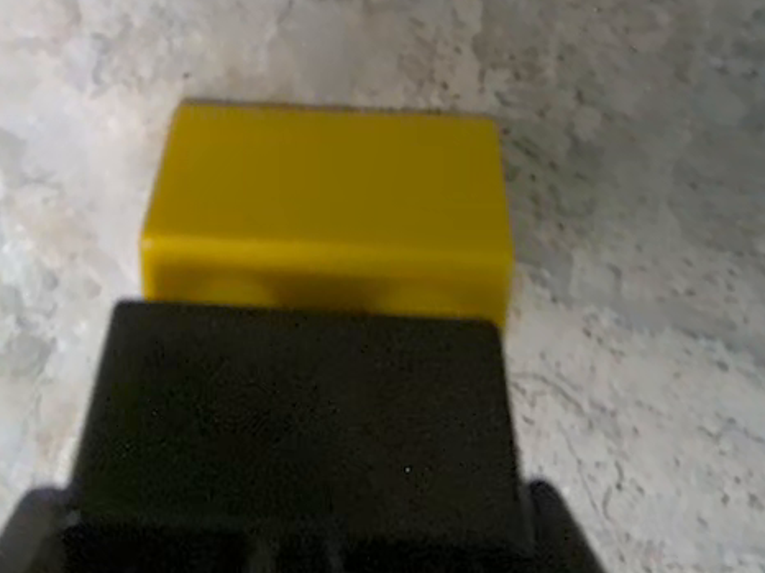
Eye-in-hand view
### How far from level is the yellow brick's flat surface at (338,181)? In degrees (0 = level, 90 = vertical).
79°

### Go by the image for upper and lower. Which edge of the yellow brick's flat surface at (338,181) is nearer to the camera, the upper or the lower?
Lower

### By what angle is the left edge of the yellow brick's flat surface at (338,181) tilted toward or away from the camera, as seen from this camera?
Toward by 4°

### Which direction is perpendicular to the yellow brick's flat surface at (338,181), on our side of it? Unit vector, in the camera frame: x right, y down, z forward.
x=0.09, y=-0.56, z=-0.82

